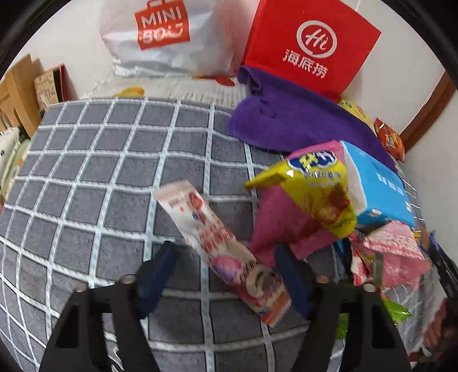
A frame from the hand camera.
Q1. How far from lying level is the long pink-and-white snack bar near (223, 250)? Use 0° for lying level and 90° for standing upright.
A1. 6 deg

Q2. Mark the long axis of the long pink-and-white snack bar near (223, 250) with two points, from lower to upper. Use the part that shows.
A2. (286, 315) and (165, 181)

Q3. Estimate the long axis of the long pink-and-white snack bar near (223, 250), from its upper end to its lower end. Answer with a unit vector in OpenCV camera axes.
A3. (0.66, 0.73, -0.18)

